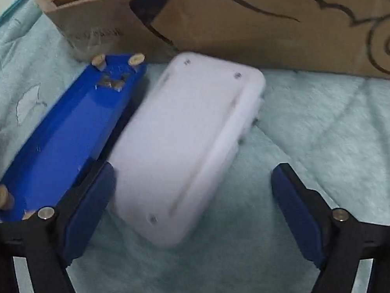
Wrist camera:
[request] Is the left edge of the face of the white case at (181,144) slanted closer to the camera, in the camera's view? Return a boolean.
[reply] False
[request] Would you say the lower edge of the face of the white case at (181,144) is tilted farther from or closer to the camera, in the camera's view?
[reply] Closer to the camera
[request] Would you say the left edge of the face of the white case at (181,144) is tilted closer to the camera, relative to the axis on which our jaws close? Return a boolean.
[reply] False
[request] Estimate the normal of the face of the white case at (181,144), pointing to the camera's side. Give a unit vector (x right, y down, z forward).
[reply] x=-0.26, y=-0.34, z=-0.90
